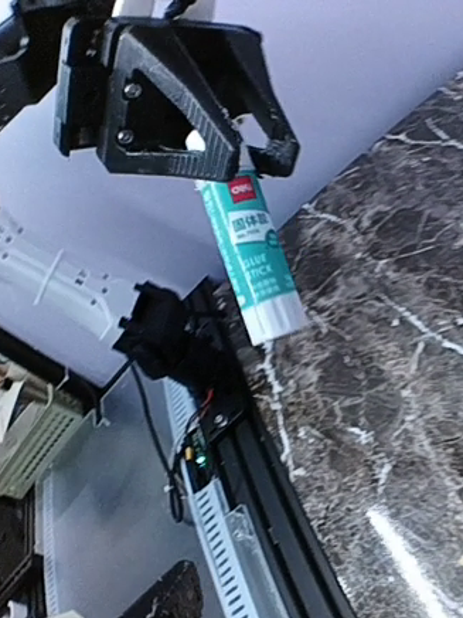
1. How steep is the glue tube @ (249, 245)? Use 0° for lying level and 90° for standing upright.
46 degrees
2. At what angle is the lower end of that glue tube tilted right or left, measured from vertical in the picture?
20 degrees right
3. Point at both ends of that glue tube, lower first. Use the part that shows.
(283, 335) and (217, 156)
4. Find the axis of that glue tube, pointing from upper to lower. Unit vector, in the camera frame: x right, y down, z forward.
(0.36, 0.93, -0.05)
